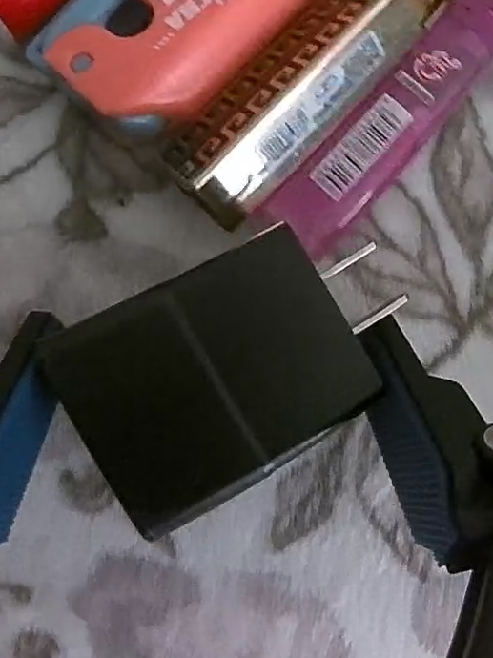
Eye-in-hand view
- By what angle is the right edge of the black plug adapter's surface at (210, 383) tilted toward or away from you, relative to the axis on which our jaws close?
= Toward me by 1 degree
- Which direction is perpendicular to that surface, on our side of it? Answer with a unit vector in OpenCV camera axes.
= x=0.06, y=-0.05, z=-1.00
